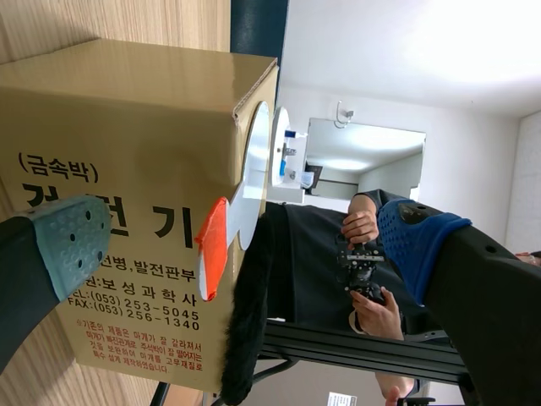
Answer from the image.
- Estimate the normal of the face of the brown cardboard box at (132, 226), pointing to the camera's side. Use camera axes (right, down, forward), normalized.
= [-0.17, 0.53, -0.83]
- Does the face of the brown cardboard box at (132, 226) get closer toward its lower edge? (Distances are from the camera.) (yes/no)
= no
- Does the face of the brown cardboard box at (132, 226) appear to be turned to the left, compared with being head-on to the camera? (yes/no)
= yes
